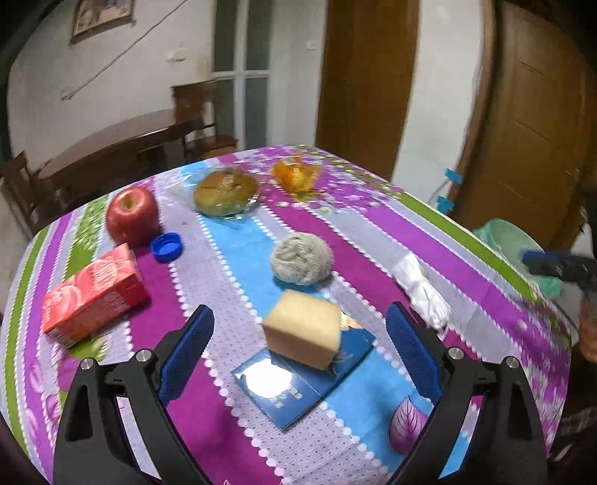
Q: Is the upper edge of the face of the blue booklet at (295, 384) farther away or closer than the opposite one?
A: Farther away
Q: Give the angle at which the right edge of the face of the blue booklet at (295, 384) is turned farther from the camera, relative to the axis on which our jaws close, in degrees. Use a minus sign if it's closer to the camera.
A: 2
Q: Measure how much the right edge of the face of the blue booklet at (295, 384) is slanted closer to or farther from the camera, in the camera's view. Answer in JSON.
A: {"direction": "farther", "degrees": 2}
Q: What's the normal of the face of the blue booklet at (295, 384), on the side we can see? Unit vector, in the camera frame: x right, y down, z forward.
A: (0.05, -0.75, -0.66)
